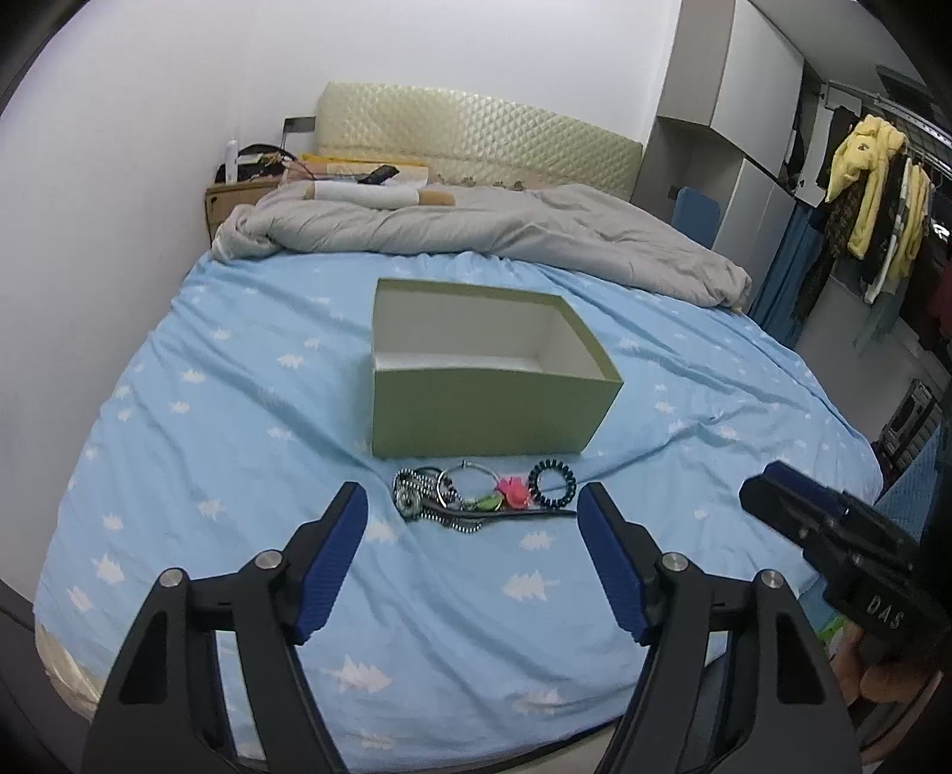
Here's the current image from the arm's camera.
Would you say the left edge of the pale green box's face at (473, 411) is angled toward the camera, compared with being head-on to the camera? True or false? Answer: true
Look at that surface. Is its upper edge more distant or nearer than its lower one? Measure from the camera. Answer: nearer
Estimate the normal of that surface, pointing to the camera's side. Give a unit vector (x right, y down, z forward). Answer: (0.21, 0.62, -0.76)
